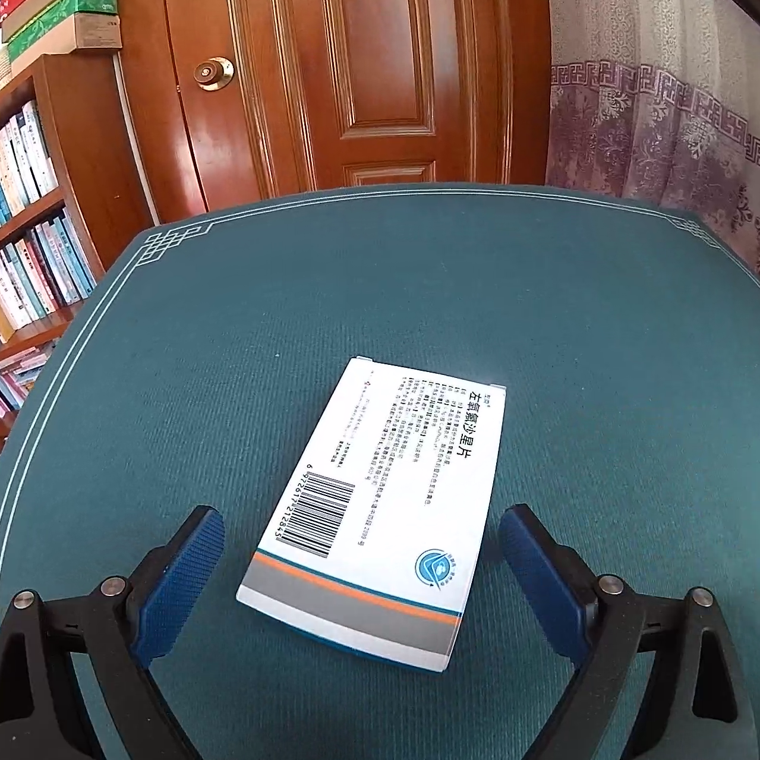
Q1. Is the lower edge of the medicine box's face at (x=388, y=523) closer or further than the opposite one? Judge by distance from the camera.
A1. Closer.

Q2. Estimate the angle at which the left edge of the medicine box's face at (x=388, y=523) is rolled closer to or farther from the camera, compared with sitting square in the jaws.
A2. Farther by 5°.

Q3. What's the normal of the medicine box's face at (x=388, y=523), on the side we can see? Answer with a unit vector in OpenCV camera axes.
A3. [-0.04, -0.66, -0.75]

